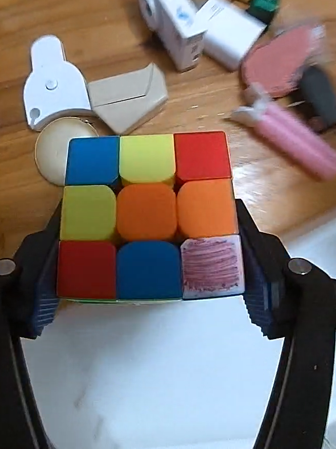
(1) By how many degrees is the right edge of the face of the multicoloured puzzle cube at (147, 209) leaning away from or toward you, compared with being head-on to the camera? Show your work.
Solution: Normal (right, down, forward): x=0.01, y=-0.25, z=-0.97
Result: Toward by 3°.
